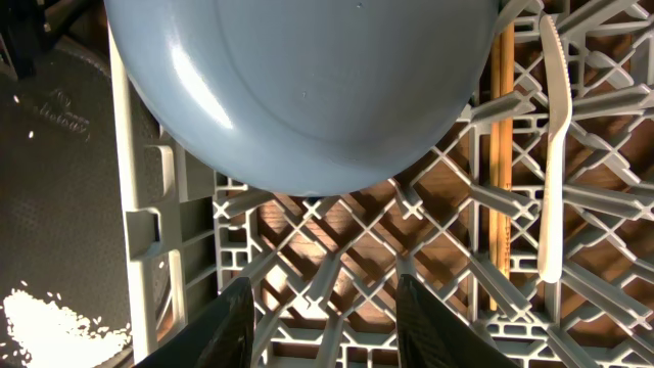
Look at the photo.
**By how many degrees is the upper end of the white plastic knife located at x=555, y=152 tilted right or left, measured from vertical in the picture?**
right by 2°

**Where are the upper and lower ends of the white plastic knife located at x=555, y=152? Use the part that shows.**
x=560, y=12 and x=549, y=282

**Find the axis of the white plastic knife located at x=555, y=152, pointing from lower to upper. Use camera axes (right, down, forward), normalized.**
[-0.02, -0.99, -0.10]

